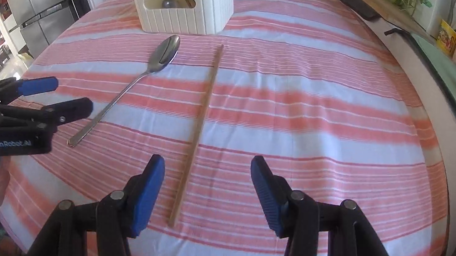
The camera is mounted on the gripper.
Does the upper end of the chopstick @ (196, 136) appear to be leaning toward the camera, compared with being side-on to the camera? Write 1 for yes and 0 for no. 0
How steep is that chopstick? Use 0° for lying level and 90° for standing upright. 1 degree
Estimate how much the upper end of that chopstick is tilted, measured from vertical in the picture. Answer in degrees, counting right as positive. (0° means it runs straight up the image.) 15
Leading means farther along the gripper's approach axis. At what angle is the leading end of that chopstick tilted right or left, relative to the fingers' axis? right by 15 degrees
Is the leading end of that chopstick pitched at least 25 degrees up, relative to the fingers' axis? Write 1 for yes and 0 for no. 1
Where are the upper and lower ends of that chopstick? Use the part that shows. (222, 44) and (171, 227)
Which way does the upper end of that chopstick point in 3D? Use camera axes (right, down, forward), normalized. (0.14, -0.82, 0.55)
